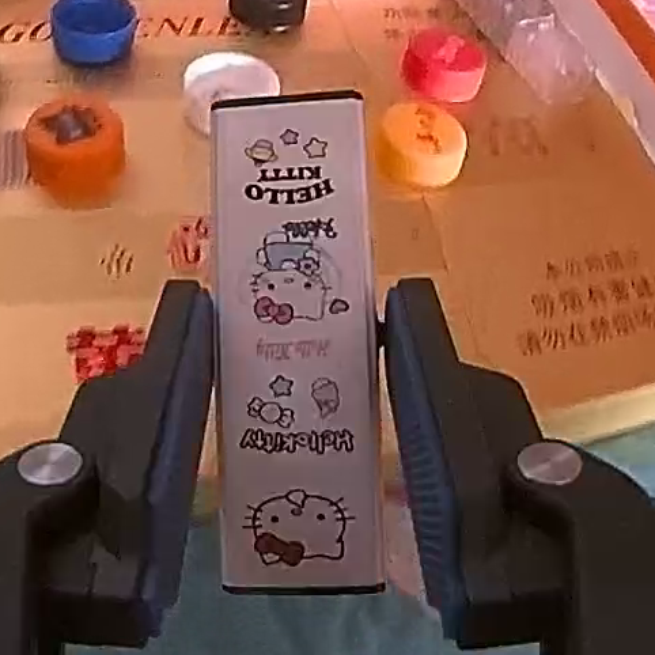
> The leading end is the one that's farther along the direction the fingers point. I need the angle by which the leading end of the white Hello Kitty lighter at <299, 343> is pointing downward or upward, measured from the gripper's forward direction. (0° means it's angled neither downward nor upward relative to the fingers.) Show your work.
Ends: upper <298, 92>; lower <301, 592>
Axis, lower to upper (right, down, forward): (-0.01, -0.99, 0.10)
Fingers: (-0.04, -0.52, 0.85)
Result: Upward by 52 degrees
